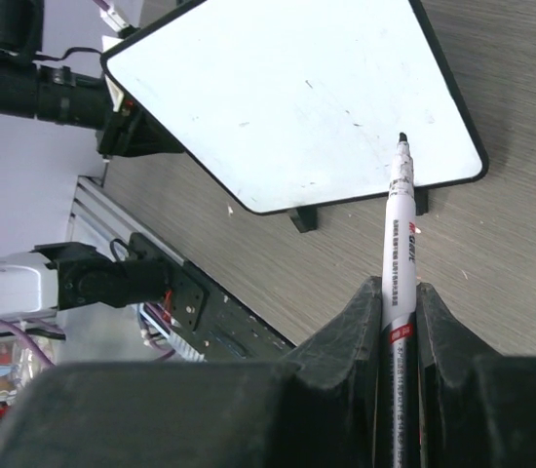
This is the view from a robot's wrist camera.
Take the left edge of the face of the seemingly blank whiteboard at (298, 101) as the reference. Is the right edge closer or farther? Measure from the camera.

closer

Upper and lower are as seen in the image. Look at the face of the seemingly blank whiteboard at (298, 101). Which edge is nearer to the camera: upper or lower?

upper

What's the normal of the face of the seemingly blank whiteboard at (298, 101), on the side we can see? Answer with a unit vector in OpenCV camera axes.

[-0.42, 0.78, -0.47]

